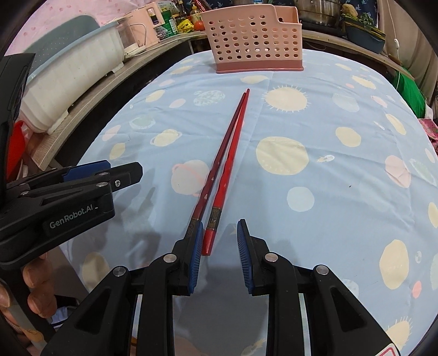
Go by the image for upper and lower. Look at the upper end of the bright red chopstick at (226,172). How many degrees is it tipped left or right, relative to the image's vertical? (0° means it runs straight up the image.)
15° right

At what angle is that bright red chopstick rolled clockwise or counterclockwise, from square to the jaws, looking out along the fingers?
19° clockwise

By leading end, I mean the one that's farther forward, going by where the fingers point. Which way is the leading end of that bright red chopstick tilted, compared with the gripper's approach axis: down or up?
up

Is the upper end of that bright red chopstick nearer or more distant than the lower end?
more distant

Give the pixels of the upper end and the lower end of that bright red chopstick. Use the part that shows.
(248,88) and (204,255)

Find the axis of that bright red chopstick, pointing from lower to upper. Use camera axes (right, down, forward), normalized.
x=0.24, y=-0.82, z=0.51

